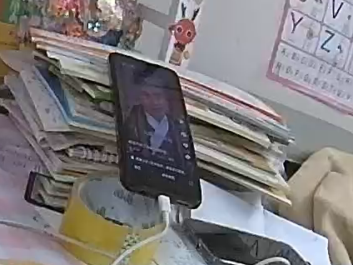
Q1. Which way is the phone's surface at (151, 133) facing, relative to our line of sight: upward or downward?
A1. Up

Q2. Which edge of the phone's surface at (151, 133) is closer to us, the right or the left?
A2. Left

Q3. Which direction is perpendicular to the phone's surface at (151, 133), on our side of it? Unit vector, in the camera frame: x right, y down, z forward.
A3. [0.43, -0.64, -0.63]

